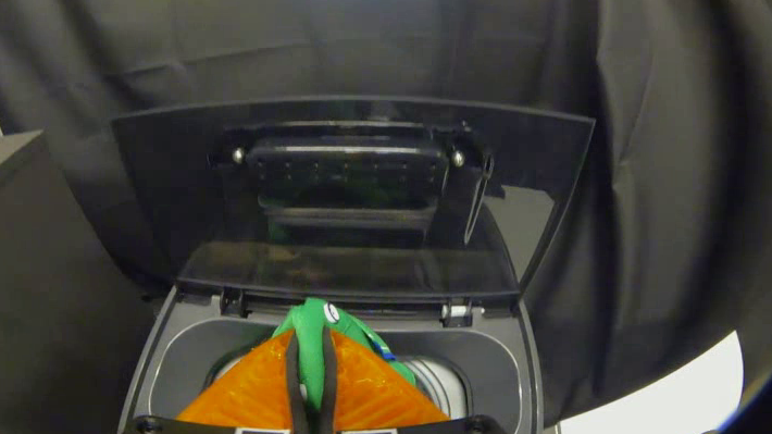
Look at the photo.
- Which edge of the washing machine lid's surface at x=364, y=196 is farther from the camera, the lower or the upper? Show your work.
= Normal (right, down, forward): [-0.03, 0.59, -0.81]
Result: Lower
